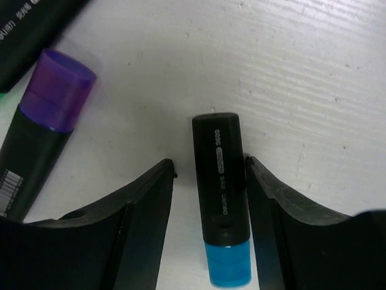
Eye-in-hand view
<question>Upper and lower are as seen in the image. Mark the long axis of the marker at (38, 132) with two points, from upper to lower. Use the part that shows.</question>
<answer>(67, 55) and (5, 219)</answer>
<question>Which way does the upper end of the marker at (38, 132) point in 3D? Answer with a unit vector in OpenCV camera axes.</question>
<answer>[0.48, -0.77, -0.41]</answer>
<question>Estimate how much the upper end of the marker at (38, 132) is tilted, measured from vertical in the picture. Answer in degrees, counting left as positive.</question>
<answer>-21</answer>
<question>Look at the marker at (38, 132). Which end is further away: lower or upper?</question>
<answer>Lower</answer>
